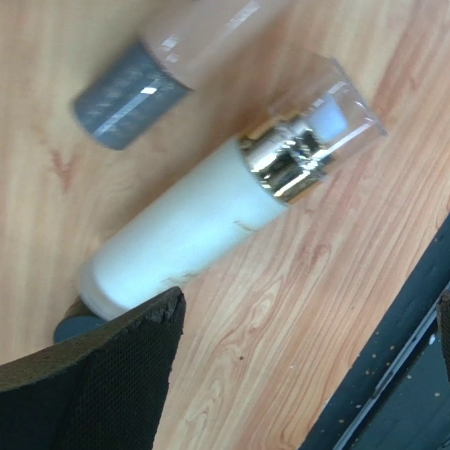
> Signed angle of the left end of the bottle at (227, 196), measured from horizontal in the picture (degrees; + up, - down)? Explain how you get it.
Ends: left (87, 306); right (360, 94)
Result: -38
